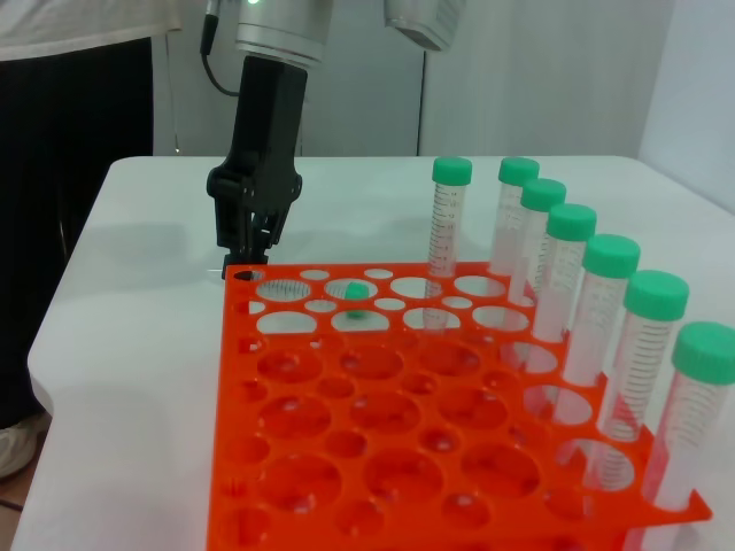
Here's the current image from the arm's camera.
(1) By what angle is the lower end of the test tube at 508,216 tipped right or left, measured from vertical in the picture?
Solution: 5 degrees left
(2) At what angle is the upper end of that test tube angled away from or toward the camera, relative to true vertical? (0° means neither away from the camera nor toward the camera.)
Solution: 7 degrees away
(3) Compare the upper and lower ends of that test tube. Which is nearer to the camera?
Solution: upper
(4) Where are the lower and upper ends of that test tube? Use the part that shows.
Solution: 503,275 and 514,156
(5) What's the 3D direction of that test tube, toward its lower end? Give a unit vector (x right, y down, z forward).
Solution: [-0.02, 0.95, 0.32]
